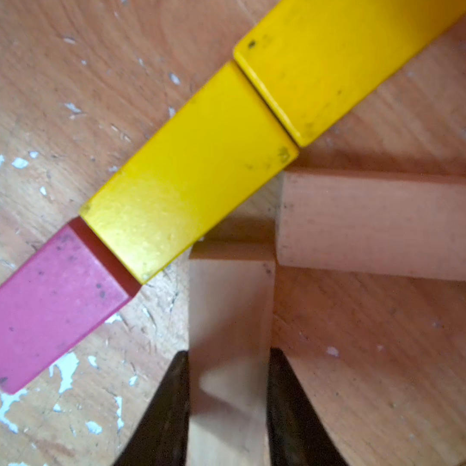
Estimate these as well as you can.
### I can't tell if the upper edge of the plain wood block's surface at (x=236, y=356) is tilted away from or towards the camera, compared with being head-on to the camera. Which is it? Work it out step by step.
Normal (right, down, forward): x=-0.03, y=0.30, z=-0.95
Result: Towards the camera

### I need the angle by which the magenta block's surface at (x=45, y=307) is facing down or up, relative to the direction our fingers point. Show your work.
Normal (right, down, forward): x=-0.09, y=0.33, z=-0.94
Fingers: x=0.00, y=-0.53, z=0.85
Result: 13° up

